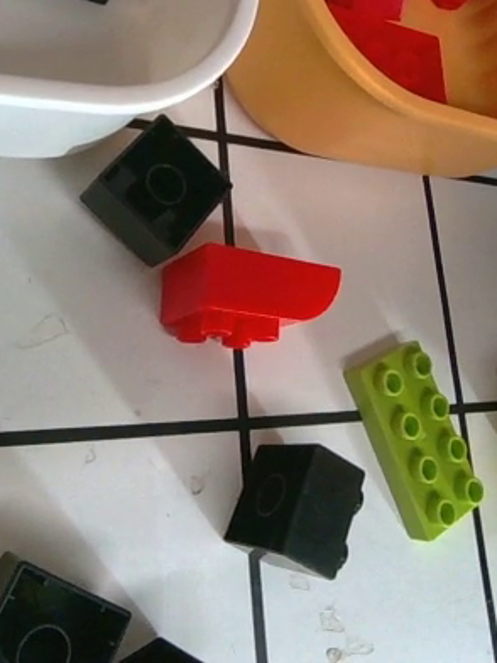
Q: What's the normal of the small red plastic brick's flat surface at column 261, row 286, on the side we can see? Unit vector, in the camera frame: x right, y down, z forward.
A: (0.49, -0.15, -0.86)
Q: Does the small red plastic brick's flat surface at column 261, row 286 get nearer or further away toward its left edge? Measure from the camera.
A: Nearer
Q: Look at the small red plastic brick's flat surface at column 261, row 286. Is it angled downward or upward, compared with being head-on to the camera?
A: Up
